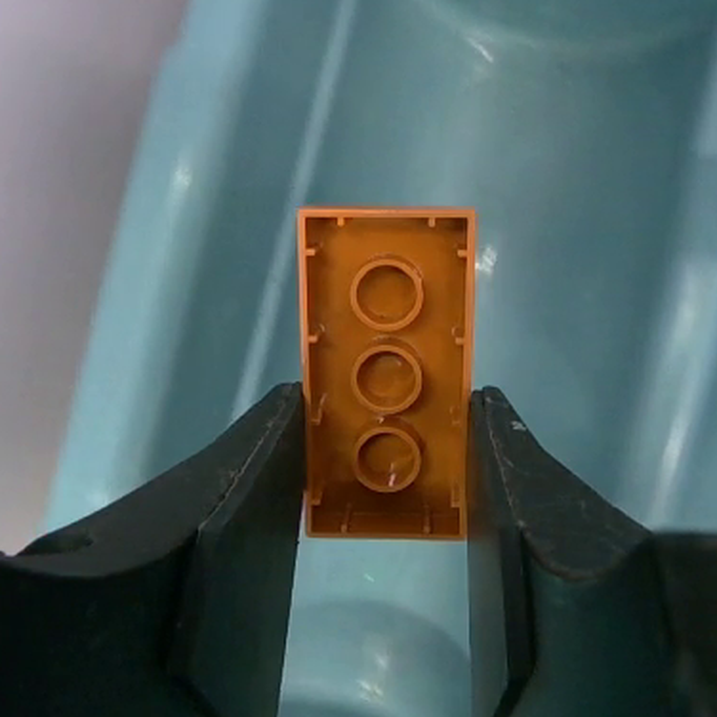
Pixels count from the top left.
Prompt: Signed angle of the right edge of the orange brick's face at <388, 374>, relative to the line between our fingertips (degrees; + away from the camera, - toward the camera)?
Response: 0

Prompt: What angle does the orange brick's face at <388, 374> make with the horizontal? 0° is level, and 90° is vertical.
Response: 18 deg

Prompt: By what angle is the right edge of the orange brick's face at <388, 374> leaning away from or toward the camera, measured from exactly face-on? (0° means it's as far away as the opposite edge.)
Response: 1 deg toward

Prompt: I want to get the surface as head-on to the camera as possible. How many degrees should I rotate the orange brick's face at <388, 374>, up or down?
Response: turn it 10 deg up

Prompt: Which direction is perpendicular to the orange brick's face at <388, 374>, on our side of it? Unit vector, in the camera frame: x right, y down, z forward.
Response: (-0.06, 0.15, -0.99)

